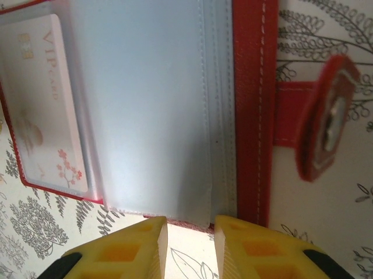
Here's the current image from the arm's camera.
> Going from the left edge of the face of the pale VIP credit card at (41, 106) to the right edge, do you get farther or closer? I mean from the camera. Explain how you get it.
Normal (right, down, forward): (-0.44, 0.27, -0.86)
Result: Closer
